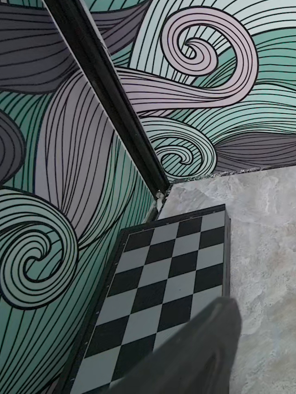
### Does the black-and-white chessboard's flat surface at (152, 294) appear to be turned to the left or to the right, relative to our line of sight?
left

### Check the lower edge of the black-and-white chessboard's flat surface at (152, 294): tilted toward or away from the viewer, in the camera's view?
toward

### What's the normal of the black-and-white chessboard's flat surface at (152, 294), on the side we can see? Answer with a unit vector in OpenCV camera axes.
(-0.38, -0.75, -0.54)

